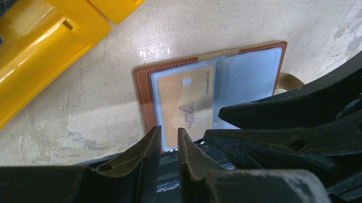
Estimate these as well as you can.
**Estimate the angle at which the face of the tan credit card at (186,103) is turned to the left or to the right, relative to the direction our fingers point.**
22° to the right.

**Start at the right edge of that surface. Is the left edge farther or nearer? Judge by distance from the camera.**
Nearer.

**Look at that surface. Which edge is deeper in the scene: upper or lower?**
The lower edge.

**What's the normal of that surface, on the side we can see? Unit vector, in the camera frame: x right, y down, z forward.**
(0.38, 0.50, -0.78)

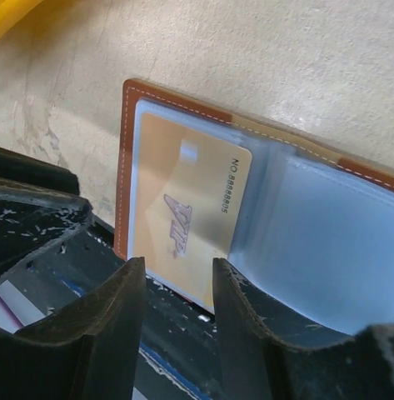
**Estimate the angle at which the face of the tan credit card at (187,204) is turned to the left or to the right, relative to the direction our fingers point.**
37° to the left.

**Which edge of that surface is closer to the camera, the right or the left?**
The right edge.

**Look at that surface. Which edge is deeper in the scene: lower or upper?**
The lower edge.

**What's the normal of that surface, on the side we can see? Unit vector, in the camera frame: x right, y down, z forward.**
(-0.55, 0.37, -0.75)

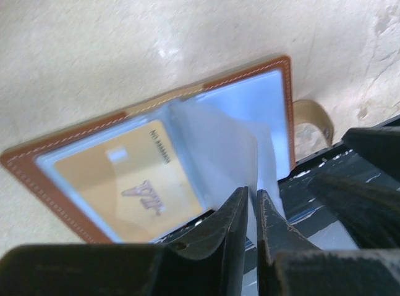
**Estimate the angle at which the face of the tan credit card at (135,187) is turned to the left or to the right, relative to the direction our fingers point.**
32° to the right.

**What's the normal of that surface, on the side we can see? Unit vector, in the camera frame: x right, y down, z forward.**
(0.34, 0.51, -0.79)

